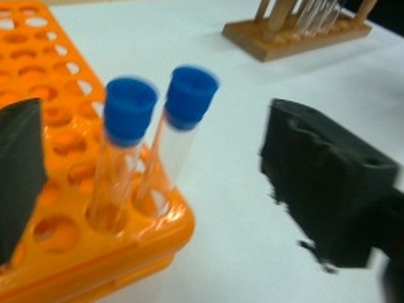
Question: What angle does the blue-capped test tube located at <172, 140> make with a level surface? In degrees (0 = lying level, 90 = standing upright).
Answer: 89 degrees

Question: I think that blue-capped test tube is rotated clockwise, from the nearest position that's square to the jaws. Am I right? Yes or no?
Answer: Yes

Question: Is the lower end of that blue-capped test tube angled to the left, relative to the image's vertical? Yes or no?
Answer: Yes

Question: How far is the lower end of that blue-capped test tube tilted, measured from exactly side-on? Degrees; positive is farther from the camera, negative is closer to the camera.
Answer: 44

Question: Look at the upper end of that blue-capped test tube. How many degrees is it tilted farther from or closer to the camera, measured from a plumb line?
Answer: 0 degrees

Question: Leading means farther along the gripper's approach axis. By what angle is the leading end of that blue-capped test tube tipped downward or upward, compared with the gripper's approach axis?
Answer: Down by 67 degrees

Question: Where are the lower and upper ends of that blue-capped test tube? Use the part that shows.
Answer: <145, 214> and <199, 67>

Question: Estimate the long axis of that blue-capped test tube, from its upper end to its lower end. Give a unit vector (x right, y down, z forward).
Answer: x=-0.31, y=0.68, z=0.66

